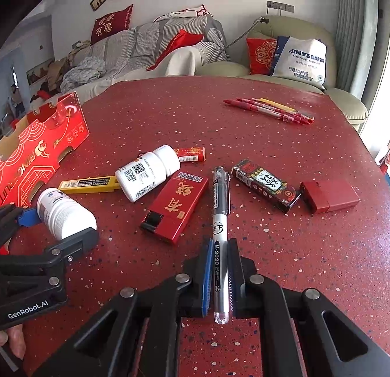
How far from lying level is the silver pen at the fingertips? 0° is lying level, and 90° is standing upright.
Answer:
1 deg
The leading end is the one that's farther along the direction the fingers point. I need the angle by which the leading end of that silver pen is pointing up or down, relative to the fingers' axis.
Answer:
up by 37 deg
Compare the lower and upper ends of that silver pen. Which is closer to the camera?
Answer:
lower
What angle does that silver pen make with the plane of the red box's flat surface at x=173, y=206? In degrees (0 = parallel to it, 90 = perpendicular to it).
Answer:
1 deg
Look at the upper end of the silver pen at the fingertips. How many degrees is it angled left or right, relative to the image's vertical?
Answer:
0 deg
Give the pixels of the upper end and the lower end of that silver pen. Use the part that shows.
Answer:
x=220, y=166 and x=220, y=324
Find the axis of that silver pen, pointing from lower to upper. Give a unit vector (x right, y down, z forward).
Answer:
(0.09, -0.76, 0.65)
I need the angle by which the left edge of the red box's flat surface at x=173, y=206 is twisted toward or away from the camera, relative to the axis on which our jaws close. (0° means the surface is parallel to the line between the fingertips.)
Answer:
toward by 1 deg
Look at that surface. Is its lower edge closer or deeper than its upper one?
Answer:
closer
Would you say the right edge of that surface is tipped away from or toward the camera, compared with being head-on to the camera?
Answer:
toward
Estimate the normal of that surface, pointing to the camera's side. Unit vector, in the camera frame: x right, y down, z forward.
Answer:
(-0.09, -0.67, -0.74)
